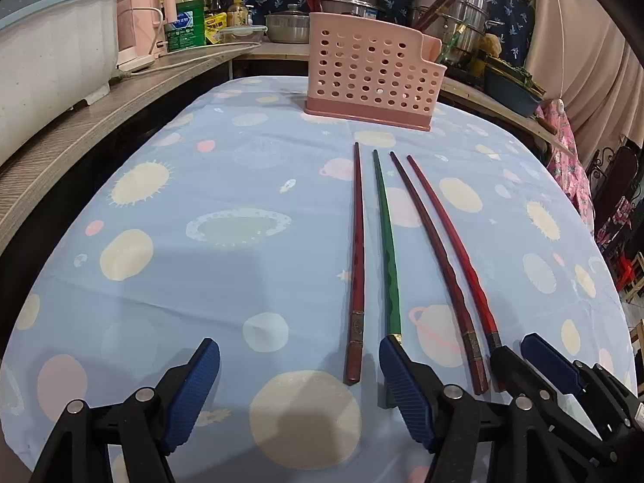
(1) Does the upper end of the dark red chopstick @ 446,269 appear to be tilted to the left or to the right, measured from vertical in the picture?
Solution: left
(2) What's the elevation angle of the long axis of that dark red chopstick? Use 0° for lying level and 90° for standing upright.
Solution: 0°
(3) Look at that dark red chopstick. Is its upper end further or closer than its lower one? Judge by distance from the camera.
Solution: further
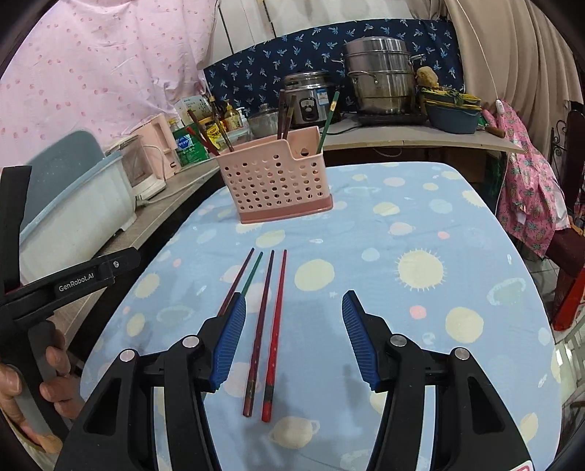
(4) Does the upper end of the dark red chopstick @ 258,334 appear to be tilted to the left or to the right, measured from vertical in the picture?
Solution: right
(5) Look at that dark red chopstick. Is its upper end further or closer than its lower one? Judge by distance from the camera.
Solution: further
